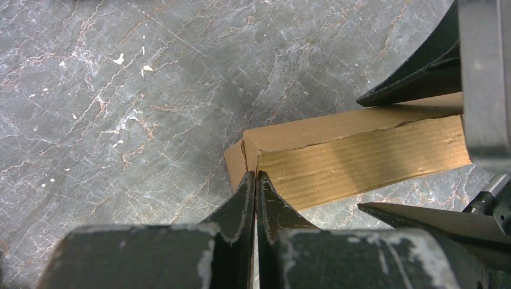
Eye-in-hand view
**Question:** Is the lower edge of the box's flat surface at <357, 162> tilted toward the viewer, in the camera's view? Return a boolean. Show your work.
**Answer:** Normal (right, down, forward): [0.21, 0.09, -0.97]
Result: False

